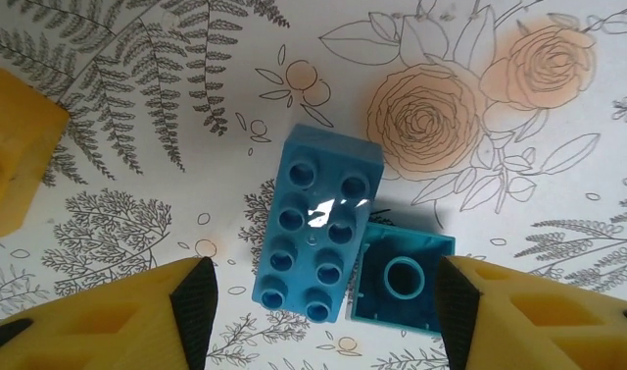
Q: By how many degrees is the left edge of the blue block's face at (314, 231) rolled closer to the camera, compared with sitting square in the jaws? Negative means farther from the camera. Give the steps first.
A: Normal (right, down, forward): [-0.12, 0.42, -0.90]
Line between the fingertips: [1.00, -0.01, -0.02]
Result: -6
